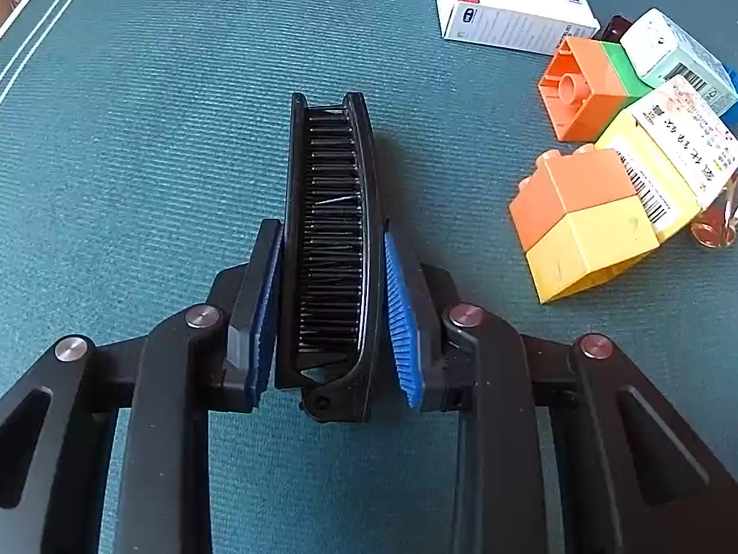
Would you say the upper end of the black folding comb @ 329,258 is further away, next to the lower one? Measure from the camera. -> yes
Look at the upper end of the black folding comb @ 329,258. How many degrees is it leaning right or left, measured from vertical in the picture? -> 1° right
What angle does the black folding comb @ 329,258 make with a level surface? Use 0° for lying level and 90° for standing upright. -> 2°
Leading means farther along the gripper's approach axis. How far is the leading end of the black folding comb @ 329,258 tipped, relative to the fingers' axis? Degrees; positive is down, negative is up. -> -38
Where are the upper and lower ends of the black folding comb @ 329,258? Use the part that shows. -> 331,93 and 326,422
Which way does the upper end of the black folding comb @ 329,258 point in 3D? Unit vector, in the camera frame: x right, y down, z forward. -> [-0.03, -0.96, 0.27]
